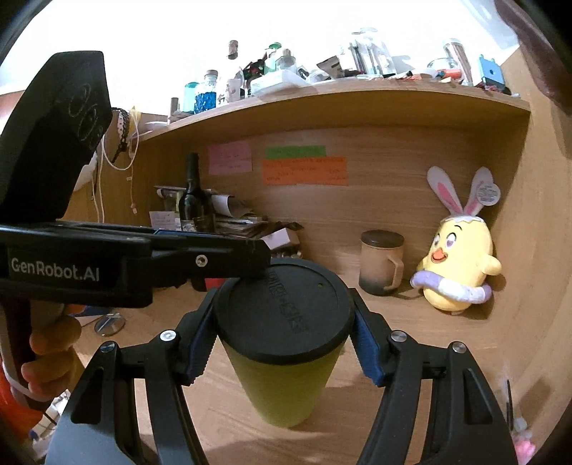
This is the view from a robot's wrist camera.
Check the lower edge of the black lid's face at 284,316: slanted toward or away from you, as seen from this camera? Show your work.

Normal (right, down, forward): (-0.04, -0.86, -0.50)
Result: toward

